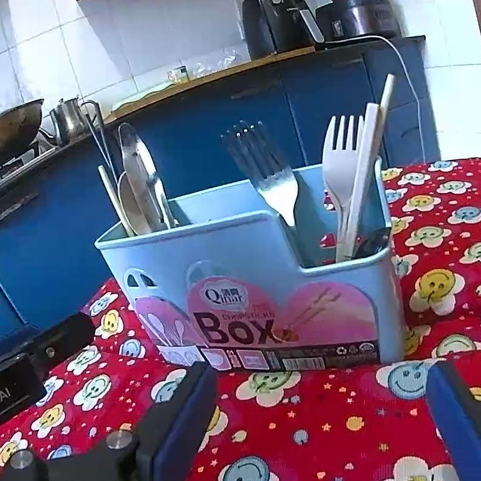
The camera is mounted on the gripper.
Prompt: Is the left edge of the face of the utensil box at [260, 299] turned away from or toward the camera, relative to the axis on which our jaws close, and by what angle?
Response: 9° away from the camera.

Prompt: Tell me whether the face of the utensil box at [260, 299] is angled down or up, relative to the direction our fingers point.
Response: Down.

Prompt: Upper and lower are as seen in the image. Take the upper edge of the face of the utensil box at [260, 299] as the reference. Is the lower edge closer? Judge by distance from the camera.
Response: No.

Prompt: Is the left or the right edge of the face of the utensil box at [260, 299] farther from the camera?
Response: The left edge.

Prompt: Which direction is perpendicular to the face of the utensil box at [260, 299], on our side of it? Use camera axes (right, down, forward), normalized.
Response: (-0.33, 0.48, -0.81)

